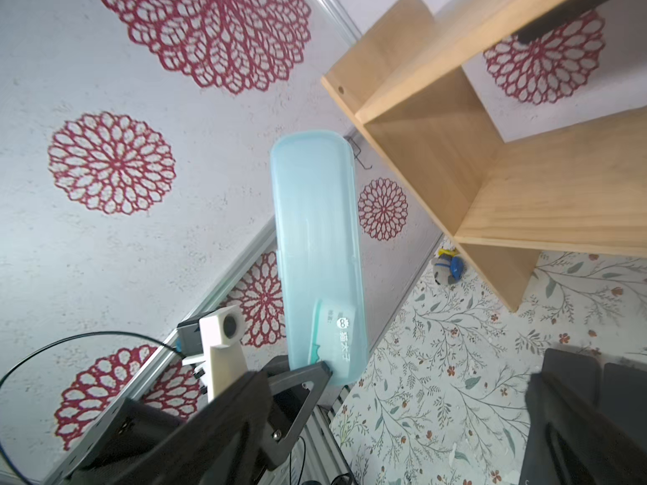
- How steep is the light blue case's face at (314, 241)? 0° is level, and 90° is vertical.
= 64 deg.
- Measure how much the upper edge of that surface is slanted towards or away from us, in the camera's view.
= 7 deg towards.
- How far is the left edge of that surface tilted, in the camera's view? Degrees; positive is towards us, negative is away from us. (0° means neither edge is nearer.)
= -20
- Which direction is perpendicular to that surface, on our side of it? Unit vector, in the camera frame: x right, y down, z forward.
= x=-0.32, y=0.11, z=-0.94
